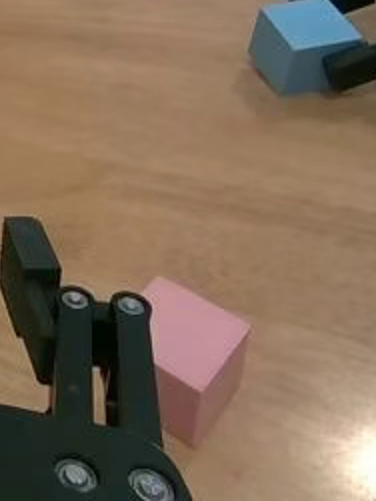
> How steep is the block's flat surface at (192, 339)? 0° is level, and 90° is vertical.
1 degree.
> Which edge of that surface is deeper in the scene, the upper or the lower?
Upper.
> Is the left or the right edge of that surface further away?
Right.
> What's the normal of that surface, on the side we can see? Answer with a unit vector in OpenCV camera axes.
[0.11, -0.66, -0.74]
